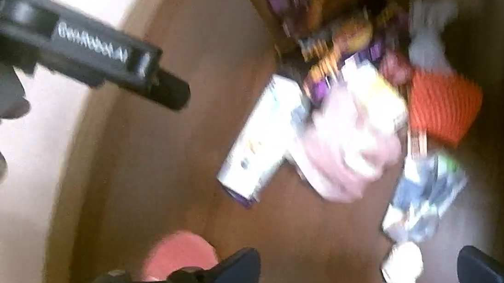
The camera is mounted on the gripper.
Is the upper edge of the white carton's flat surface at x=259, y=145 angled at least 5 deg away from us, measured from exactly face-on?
Yes.
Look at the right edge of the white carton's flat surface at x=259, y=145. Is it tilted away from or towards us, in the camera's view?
Towards us.
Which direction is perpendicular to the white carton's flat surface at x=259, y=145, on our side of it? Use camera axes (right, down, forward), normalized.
(-0.35, -0.24, -0.91)
